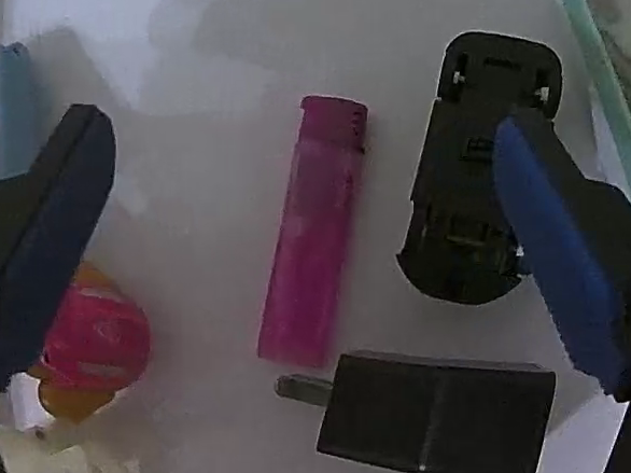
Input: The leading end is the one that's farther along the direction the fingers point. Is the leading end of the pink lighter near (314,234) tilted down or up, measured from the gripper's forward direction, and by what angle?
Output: Up by 46°
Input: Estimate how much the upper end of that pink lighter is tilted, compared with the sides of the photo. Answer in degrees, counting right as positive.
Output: 11
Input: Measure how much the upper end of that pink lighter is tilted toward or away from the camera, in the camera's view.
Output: Away by 4°
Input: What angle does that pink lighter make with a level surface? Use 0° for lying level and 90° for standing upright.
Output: 2°
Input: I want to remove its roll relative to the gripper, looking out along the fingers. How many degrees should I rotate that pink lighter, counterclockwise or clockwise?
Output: Turn it counterclockwise by 15°
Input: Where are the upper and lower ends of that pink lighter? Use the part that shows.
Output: (339,97) and (286,370)
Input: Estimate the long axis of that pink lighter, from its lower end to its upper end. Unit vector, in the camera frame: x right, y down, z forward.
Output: [0.18, -0.98, 0.06]
